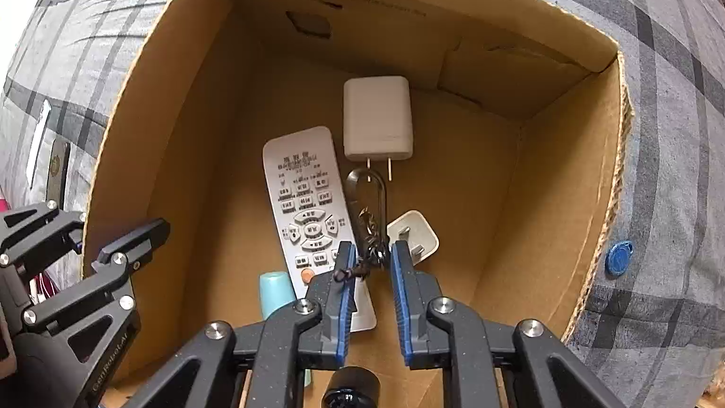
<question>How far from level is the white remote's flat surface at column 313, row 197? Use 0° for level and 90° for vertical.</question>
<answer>4 deg</answer>
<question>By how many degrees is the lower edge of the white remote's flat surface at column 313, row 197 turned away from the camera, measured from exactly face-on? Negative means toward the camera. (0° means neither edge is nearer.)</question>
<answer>1</answer>
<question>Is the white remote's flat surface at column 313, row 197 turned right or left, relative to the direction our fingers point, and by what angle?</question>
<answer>left by 3 deg</answer>
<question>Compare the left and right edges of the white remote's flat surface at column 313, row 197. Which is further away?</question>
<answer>left</answer>
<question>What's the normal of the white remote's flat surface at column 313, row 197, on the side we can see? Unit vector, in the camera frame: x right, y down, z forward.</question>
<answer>(-0.08, 0.04, -1.00)</answer>
